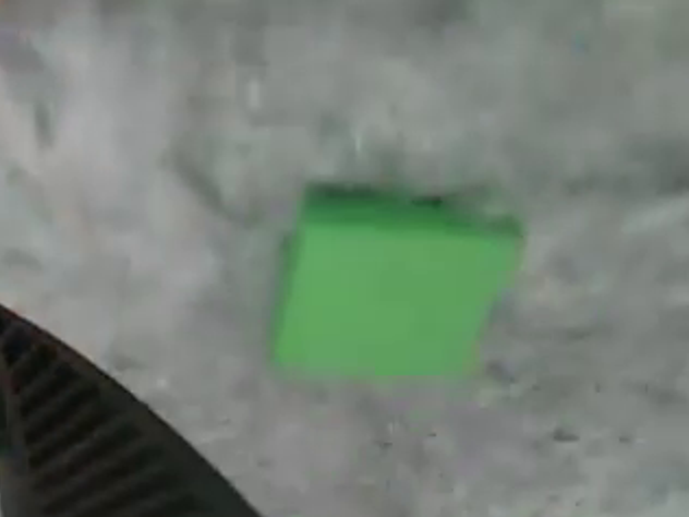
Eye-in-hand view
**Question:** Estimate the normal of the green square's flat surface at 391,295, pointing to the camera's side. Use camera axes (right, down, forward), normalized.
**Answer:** [0.18, 0.70, -0.69]

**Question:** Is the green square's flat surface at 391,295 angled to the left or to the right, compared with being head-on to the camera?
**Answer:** To the right.

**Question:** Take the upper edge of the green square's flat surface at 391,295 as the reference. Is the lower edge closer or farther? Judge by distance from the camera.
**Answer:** Farther.

